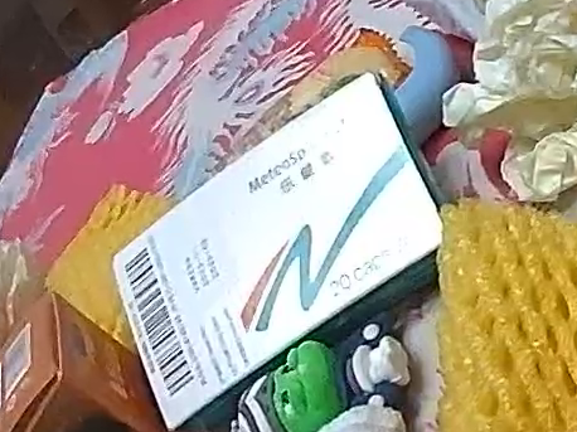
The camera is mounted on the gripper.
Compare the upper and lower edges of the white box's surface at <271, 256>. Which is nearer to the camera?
Lower
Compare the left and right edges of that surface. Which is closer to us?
Right
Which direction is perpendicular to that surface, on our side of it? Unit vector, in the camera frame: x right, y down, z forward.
(-0.46, -0.26, -0.85)
